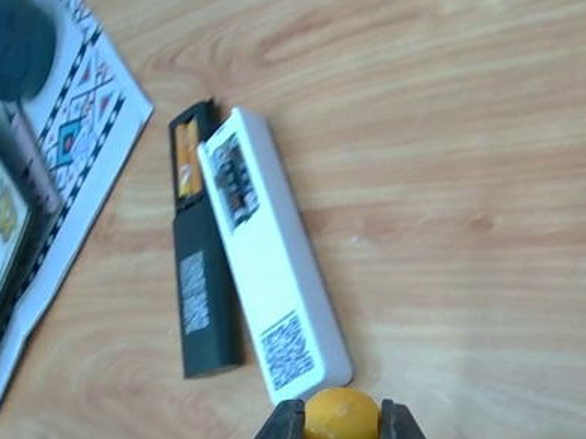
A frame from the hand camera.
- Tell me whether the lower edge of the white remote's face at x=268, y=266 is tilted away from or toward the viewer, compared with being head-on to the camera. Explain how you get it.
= Normal (right, down, forward): (-0.71, -0.22, -0.67)
Result: toward the viewer
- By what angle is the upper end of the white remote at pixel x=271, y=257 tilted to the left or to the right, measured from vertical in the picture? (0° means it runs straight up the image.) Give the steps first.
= Ends: upper x=220, y=113; lower x=318, y=393
Result: 19° to the left
